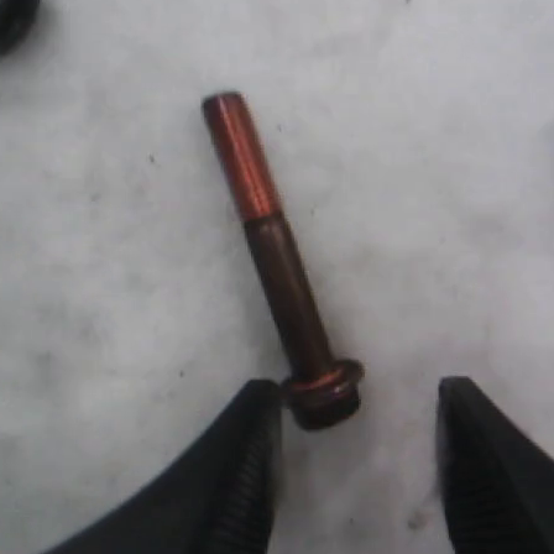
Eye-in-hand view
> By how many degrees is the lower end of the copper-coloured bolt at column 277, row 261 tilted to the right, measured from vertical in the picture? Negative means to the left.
19
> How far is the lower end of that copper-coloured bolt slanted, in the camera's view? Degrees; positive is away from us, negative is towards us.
6
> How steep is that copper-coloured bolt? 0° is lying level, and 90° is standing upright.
5 degrees
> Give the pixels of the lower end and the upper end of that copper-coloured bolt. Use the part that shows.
column 333, row 425 and column 219, row 94
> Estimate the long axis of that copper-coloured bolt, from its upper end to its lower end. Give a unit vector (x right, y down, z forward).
x=0.32, y=0.94, z=0.12
